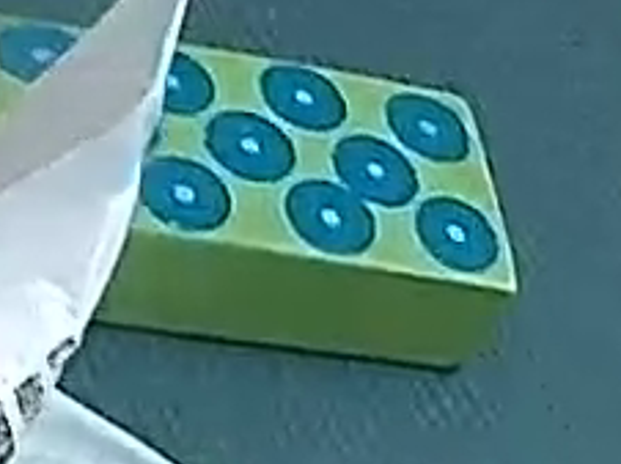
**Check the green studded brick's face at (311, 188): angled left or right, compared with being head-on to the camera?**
right

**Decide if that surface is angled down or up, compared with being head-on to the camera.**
up

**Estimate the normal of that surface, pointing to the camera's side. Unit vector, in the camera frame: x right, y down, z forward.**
(0.37, -0.63, -0.68)

